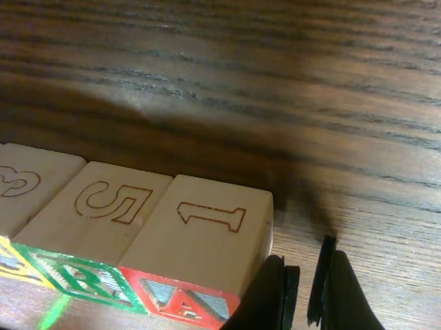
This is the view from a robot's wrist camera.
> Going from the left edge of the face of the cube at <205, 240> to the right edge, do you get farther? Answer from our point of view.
No.
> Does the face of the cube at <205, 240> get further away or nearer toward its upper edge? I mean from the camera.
Further away.
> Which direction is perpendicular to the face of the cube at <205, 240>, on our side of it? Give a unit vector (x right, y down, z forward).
(-0.09, -0.66, -0.74)
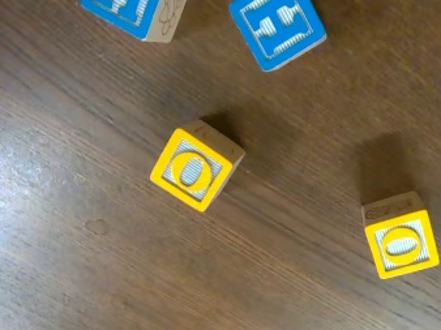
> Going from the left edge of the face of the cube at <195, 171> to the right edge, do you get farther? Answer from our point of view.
No.
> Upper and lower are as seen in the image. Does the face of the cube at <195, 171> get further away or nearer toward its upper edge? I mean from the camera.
Nearer.
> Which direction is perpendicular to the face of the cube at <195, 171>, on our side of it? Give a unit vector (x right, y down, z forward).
(-0.24, 0.22, -0.95)
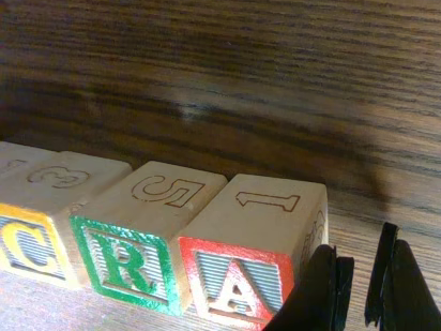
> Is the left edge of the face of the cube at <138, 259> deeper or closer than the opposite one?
Deeper.
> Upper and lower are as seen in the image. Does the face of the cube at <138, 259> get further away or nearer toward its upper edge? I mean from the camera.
Nearer.
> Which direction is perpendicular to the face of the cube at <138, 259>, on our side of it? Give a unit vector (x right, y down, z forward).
(-0.48, 0.44, -0.76)
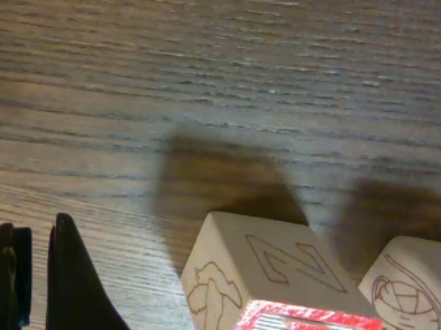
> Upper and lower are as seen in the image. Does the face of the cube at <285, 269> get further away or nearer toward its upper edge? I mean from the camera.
Further away.
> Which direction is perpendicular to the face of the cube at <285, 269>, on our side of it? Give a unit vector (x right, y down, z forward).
(0.30, -0.82, -0.48)
